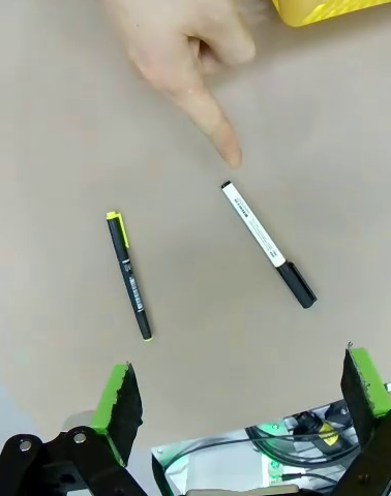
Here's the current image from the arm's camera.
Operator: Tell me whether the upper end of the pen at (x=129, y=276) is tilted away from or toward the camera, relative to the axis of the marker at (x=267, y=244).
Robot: Toward the camera
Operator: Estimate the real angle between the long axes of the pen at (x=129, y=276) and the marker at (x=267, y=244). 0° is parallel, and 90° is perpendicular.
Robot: 26°
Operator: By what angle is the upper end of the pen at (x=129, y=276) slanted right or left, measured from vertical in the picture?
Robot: 15° left
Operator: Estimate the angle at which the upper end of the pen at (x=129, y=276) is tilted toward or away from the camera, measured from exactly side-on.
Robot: 16° toward the camera
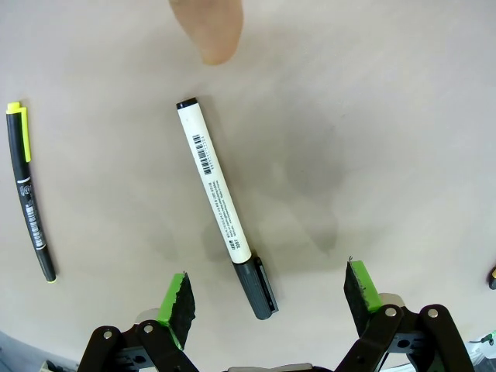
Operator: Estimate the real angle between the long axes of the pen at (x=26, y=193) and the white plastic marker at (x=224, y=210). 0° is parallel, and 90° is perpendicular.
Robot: 24°
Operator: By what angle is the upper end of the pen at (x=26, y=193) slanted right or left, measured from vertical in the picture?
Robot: 12° left
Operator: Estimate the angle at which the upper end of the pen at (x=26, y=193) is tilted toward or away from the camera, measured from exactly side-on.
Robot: 26° toward the camera
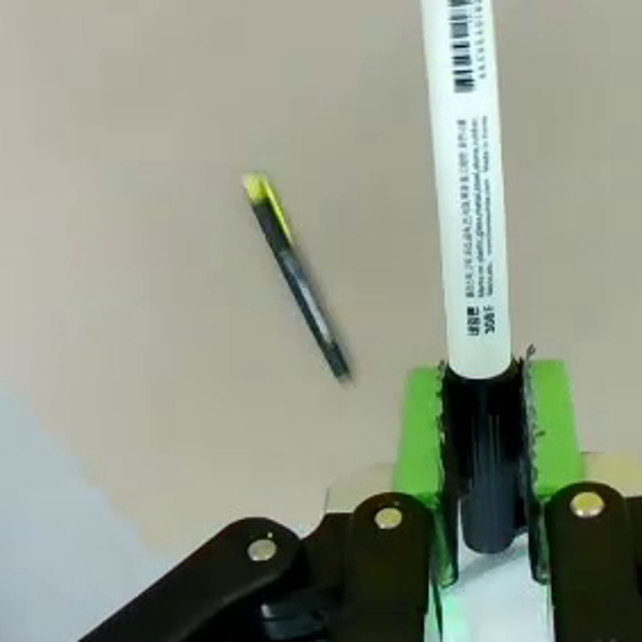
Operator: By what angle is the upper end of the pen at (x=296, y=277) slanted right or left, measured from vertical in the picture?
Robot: 24° left
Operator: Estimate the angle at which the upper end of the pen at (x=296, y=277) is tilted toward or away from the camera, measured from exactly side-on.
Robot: 18° toward the camera
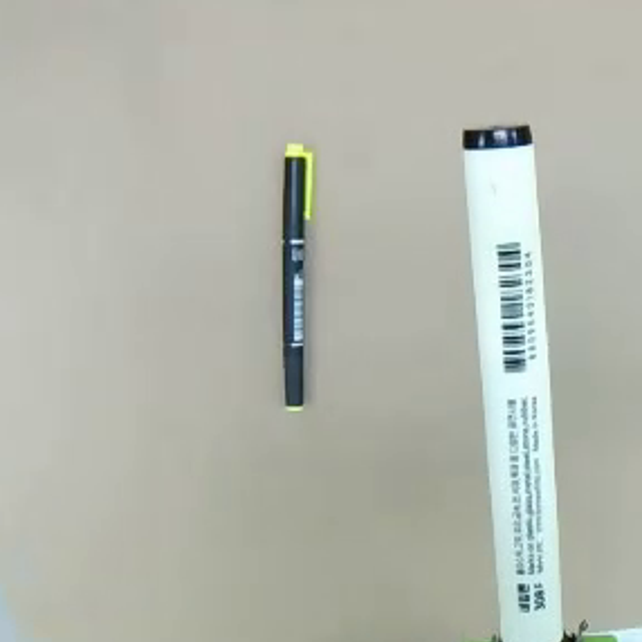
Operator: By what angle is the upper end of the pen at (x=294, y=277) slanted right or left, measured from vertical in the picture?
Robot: 1° right
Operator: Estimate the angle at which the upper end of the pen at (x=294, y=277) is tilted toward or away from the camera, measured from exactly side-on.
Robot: 4° toward the camera
